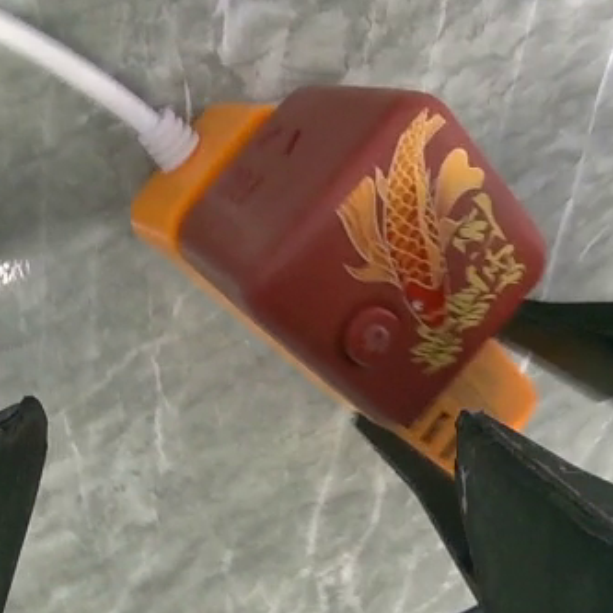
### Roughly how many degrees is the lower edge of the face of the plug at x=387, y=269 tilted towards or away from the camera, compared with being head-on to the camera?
14 degrees away from the camera

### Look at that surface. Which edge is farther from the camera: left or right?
the right edge

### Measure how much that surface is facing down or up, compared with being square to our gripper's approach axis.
32 degrees up

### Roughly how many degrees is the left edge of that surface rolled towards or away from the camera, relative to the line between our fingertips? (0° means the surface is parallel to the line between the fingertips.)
18 degrees towards the camera

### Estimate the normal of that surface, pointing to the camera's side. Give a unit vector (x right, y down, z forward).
[0.34, 0.26, -0.90]

